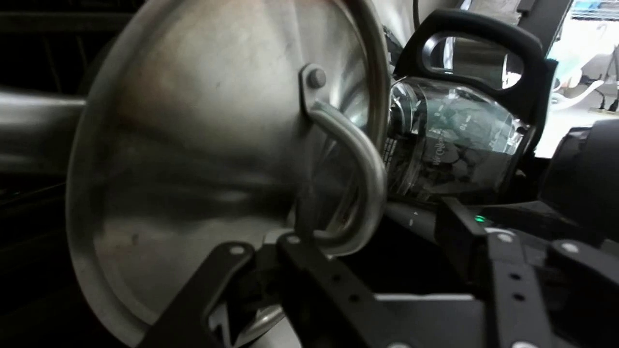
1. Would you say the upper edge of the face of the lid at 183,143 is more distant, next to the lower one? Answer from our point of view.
no
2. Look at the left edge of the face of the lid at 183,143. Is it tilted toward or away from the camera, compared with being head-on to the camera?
toward
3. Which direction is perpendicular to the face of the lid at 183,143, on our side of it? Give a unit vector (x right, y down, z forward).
[0.72, 0.35, -0.60]
